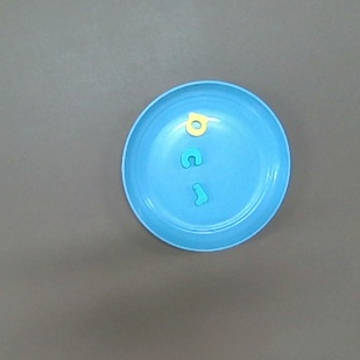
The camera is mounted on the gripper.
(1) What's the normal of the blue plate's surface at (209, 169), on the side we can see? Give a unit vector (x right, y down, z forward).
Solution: [0.08, 0.11, -0.99]
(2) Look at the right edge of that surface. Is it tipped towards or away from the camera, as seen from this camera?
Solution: Away
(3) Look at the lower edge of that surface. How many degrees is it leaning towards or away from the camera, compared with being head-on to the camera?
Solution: 5 degrees away
